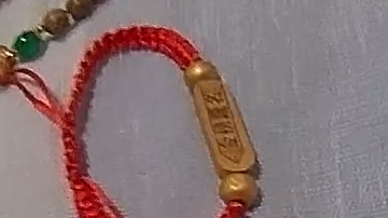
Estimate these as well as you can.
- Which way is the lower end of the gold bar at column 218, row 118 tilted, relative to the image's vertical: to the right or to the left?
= right
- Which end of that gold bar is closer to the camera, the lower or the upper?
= lower
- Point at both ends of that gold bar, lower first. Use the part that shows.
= column 242, row 175 and column 195, row 61
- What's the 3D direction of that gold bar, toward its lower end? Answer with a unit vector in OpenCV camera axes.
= [0.28, 0.70, -0.66]
